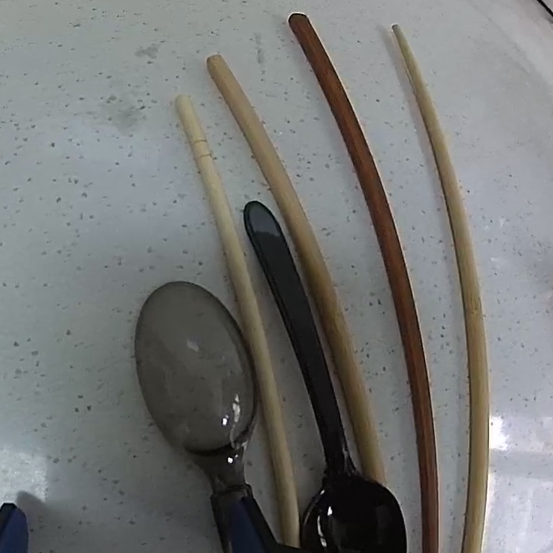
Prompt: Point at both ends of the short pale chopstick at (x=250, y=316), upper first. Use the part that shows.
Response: (x=182, y=94) and (x=294, y=544)

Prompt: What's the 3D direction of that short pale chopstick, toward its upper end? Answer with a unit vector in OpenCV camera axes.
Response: (-0.25, -0.95, 0.19)

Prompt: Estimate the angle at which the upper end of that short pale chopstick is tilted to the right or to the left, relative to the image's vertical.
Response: to the left by 14°

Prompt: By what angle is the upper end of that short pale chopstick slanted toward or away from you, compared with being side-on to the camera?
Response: away from me by 9°

